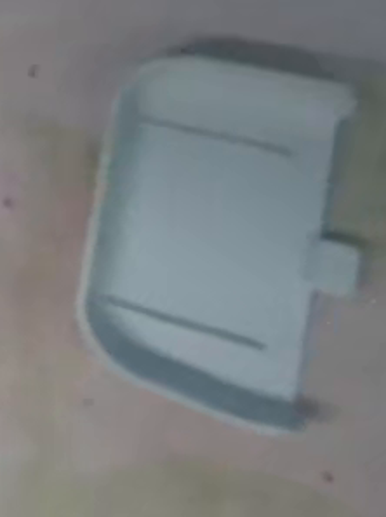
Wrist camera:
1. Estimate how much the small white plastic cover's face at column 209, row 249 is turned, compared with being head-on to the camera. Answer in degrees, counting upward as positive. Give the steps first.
Normal (right, down, forward): [0.13, -0.10, -0.99]
Result: 6
